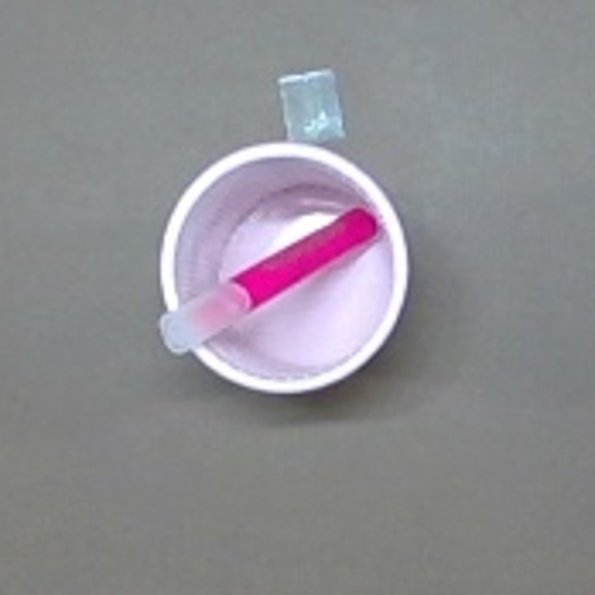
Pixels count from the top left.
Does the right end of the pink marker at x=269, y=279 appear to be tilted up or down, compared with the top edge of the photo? up
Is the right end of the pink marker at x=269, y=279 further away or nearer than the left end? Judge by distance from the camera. further away
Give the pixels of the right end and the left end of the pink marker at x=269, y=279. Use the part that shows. x=375, y=217 and x=164, y=341
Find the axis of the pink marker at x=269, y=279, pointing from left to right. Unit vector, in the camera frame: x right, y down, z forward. x=0.63, y=-0.39, z=0.67
